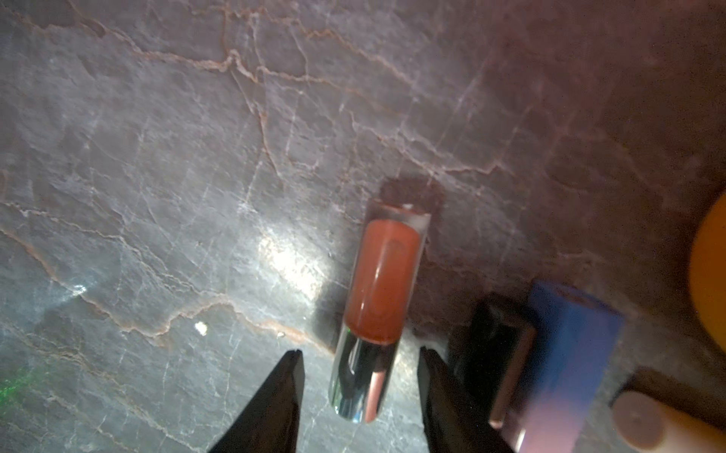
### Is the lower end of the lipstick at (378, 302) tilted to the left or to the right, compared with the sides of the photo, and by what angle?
14° to the left

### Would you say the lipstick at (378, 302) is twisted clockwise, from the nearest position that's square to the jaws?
yes

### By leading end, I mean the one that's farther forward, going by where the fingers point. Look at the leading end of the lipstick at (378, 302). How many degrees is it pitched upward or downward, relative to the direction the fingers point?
71° upward

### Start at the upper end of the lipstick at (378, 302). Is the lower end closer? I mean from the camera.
no

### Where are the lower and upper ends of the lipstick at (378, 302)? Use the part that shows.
(349, 420) and (402, 204)

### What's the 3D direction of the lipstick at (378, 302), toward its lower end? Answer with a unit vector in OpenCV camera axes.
(-0.23, 0.96, 0.13)

